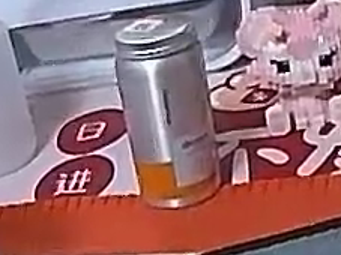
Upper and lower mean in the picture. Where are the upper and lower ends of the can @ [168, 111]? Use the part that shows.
[153, 18] and [184, 204]
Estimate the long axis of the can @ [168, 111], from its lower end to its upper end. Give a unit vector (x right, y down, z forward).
[-0.17, -0.92, -0.36]
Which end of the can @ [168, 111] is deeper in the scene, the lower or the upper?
the lower end
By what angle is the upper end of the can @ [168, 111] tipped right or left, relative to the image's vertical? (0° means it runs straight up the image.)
left by 10 deg
